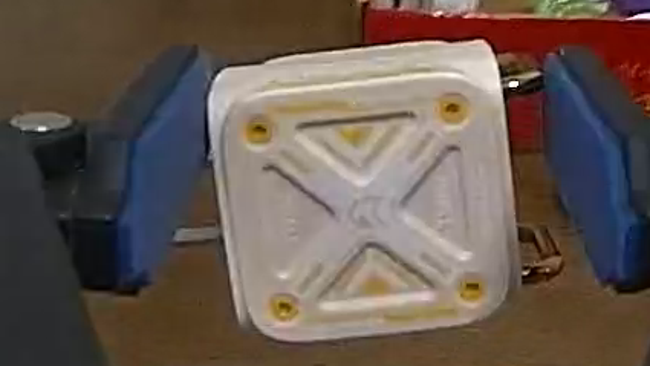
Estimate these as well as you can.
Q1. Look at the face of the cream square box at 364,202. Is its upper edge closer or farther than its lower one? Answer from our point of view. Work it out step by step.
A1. Normal (right, down, forward): [-0.02, 0.17, -0.99]
Result: closer

